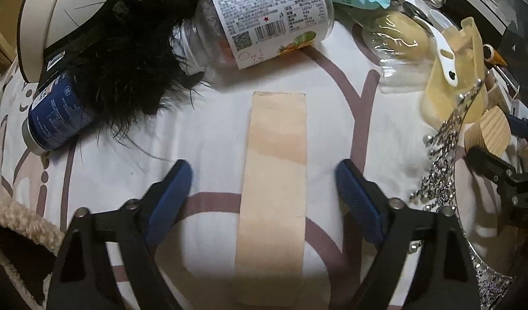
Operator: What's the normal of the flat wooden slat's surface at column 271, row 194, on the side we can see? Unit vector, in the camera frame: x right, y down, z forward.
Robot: [-0.05, -0.30, -0.95]
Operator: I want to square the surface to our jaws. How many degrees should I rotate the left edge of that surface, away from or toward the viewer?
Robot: Turn it 4 degrees toward the viewer
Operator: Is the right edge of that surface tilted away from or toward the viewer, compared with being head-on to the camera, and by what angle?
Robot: 1 degree toward the viewer
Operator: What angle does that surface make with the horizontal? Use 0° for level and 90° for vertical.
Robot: 1 degree
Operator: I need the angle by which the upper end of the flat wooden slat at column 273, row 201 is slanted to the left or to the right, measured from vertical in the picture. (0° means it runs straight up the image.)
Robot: 3 degrees to the right
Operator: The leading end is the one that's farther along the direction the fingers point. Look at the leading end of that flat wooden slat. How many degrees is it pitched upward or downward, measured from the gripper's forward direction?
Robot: 44 degrees upward
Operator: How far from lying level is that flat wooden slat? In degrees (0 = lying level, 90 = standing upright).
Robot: 1 degree
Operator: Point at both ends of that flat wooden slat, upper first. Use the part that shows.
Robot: column 277, row 92 and column 266, row 307
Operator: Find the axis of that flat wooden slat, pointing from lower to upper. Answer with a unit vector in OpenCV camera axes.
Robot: [0.06, -0.95, 0.29]
